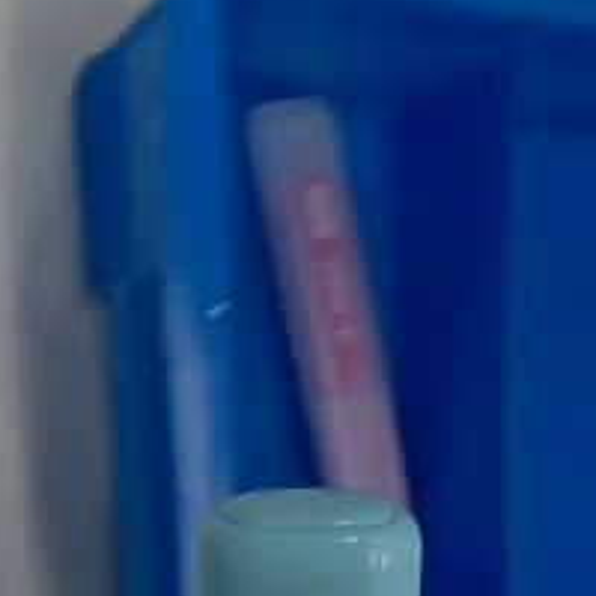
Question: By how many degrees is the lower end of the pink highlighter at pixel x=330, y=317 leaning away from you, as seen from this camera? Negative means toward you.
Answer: 0

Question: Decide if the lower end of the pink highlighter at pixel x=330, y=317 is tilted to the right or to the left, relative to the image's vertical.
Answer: To the right.

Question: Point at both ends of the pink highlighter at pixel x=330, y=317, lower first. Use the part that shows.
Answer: x=368, y=516 and x=289, y=98

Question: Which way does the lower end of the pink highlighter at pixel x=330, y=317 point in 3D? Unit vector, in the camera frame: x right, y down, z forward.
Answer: x=0.19, y=0.98, z=-0.02

